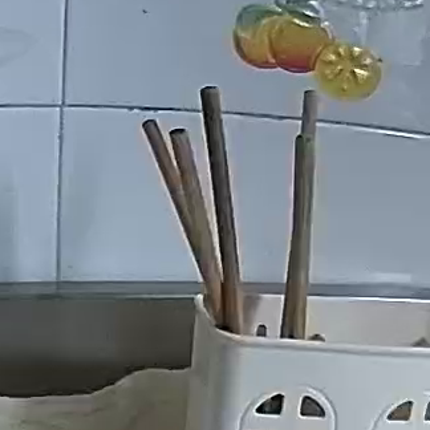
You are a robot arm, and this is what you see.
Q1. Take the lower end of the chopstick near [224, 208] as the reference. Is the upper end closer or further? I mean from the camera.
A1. closer

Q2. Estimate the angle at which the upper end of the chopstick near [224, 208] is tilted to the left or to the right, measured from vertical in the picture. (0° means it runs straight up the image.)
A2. left by 7°

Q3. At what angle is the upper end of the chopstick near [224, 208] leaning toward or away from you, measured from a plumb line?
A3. toward by 7°

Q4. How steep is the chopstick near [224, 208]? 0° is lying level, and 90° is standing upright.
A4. 77°

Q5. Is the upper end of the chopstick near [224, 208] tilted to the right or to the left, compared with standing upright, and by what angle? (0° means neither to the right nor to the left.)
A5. left by 11°

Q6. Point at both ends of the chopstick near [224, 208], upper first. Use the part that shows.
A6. [208, 85] and [237, 332]

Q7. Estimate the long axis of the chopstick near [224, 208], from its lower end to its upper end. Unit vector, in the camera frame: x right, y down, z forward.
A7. (-0.11, -0.94, -0.32)

